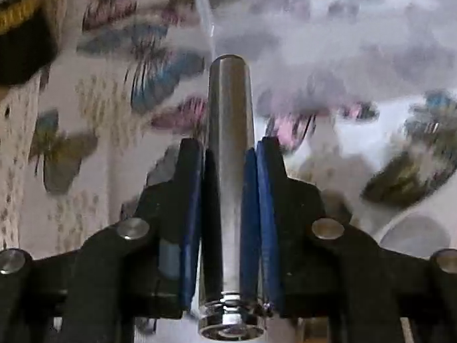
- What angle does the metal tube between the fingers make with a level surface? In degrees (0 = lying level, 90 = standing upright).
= 2 degrees.
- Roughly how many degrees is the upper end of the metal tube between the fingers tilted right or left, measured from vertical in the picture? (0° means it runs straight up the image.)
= 0 degrees.
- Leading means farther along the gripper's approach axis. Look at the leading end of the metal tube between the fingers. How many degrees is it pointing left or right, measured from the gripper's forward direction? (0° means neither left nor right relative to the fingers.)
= 0 degrees.
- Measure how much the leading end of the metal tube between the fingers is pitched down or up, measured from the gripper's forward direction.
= 19 degrees up.
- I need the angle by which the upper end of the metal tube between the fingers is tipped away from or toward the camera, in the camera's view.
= 39 degrees away.
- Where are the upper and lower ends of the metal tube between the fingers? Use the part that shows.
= (x=229, y=56) and (x=230, y=340)
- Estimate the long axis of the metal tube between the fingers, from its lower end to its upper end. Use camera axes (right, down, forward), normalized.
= x=0.00, y=-0.79, z=0.62
